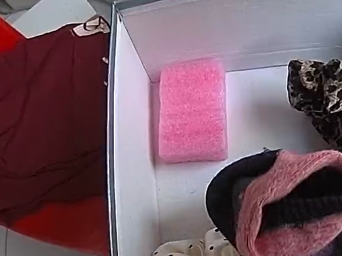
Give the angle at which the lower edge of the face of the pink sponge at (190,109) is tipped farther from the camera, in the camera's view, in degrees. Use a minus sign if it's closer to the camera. -21
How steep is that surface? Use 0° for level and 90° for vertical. 2 degrees
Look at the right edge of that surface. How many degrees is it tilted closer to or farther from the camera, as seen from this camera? 10 degrees closer to the camera
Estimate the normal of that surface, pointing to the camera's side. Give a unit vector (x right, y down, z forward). (-0.22, -0.31, -0.92)
